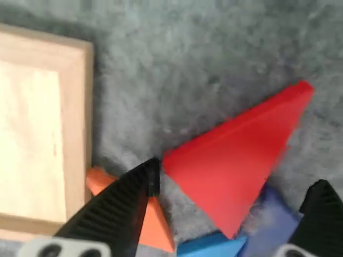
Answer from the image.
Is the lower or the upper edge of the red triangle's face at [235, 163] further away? The lower edge
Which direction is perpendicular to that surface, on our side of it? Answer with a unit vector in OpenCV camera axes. x=-0.06, y=0.53, z=-0.84
